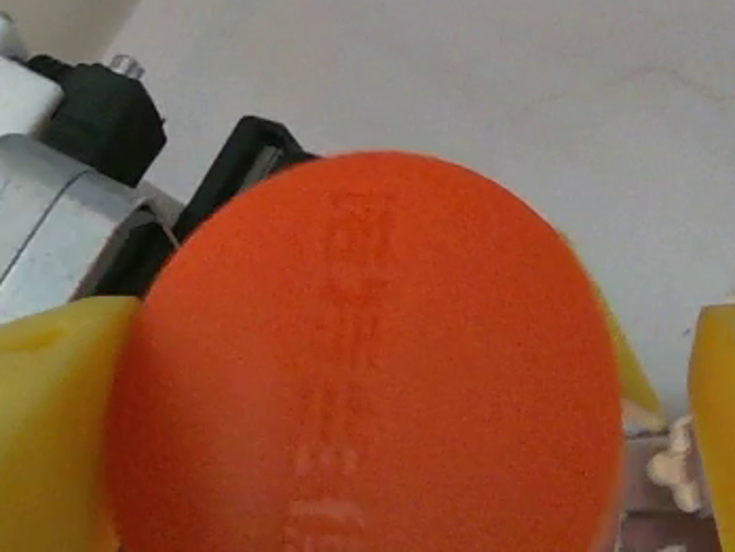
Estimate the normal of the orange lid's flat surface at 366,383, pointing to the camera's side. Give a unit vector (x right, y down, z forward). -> x=-0.12, y=-0.27, z=-0.96
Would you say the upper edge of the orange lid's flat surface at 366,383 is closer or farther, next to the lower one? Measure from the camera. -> Farther
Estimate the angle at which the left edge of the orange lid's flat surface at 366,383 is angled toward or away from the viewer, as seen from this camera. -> Away by 7 degrees
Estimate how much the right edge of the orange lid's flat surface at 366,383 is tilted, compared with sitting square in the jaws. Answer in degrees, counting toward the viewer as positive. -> 4
